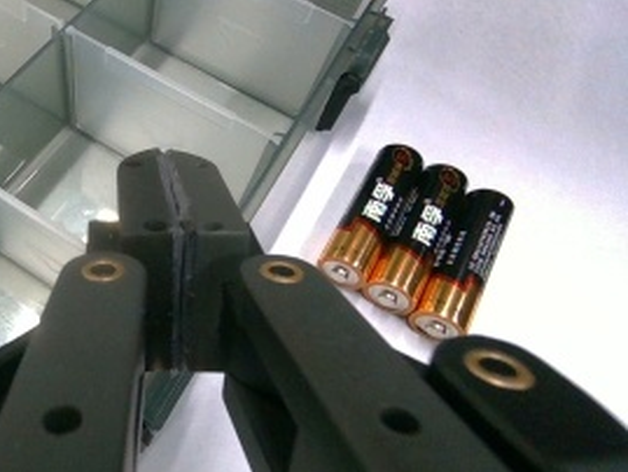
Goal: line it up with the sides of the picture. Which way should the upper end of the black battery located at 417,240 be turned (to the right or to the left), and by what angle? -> Turn it 26 degrees to the left
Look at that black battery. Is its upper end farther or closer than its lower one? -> Farther
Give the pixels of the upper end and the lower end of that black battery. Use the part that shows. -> 452,167 and 383,308
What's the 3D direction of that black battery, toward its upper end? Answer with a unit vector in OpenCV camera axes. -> (0.42, -0.75, 0.51)
